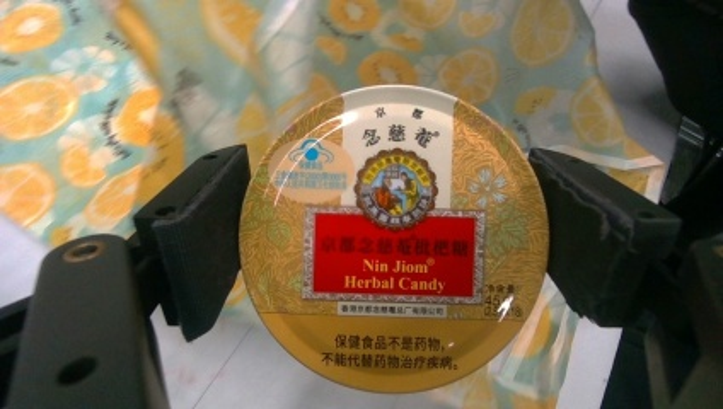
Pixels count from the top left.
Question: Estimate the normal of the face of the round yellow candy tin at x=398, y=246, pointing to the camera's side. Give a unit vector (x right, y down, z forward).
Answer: [-0.01, 0.00, -1.00]

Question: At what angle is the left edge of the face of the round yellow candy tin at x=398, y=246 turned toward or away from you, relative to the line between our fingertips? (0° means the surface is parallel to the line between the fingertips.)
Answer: Away from me by 1°.

